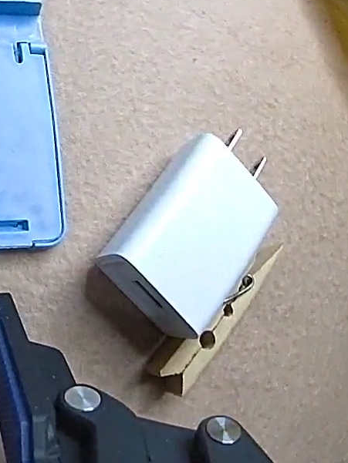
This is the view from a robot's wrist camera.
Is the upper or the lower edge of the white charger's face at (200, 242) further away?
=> The upper edge.
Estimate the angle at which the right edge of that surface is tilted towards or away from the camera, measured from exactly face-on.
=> 32 degrees away from the camera.
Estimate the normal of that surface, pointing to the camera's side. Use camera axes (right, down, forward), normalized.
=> [0.47, -0.14, -0.87]
